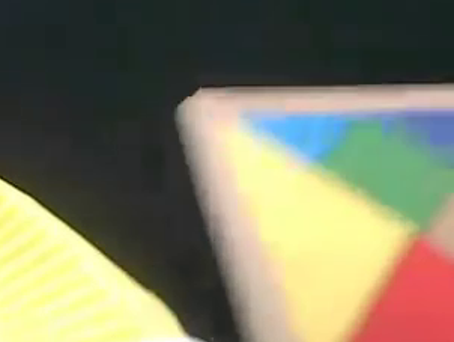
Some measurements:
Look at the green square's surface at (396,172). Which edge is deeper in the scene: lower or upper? the upper edge
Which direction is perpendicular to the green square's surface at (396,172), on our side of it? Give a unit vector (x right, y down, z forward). (0.24, -0.52, -0.82)
